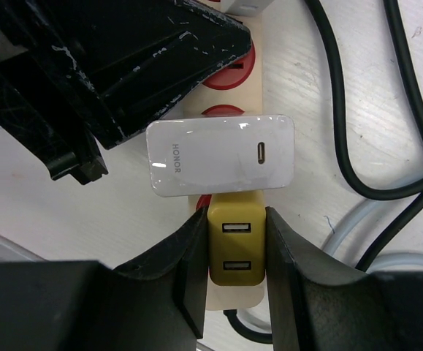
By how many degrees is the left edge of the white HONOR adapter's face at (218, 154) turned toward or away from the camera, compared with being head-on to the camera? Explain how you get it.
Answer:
Normal (right, down, forward): (-0.05, 0.23, -0.97)
Result: away from the camera by 1 degree
